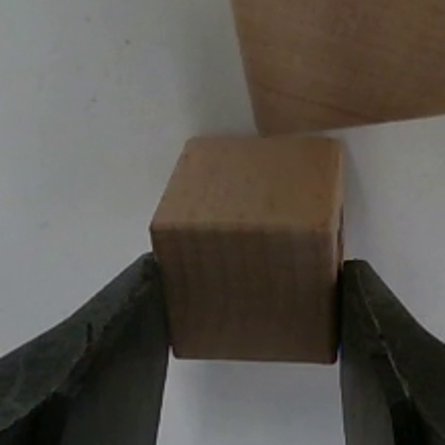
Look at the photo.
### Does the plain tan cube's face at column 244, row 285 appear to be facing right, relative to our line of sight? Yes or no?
no

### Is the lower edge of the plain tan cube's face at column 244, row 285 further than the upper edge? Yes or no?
yes

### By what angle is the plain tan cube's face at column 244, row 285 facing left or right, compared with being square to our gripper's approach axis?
left by 4 degrees

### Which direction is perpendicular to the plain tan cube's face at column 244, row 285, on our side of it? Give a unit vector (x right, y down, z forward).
[-0.14, 0.57, -0.81]

